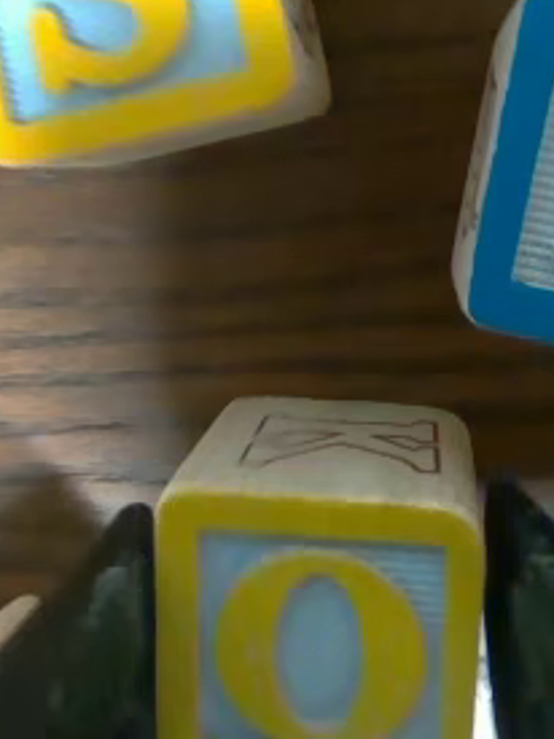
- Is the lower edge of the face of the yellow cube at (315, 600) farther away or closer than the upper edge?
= farther away
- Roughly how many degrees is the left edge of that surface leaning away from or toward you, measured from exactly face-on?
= away by 5°
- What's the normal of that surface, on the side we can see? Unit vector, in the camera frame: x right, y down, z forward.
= (-0.12, 0.21, -0.97)
